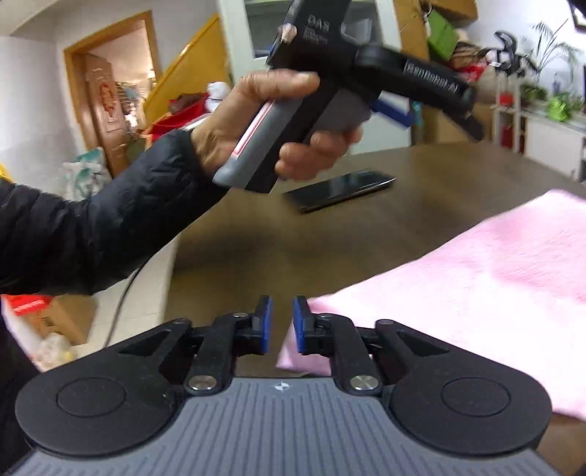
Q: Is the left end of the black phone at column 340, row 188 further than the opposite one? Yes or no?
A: No
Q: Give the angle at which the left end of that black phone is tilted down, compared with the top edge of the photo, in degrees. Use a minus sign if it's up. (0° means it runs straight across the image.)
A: 16
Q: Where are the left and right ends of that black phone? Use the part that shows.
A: column 287, row 204 and column 393, row 174
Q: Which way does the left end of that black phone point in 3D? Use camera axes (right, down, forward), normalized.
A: x=-0.92, y=0.31, z=-0.22
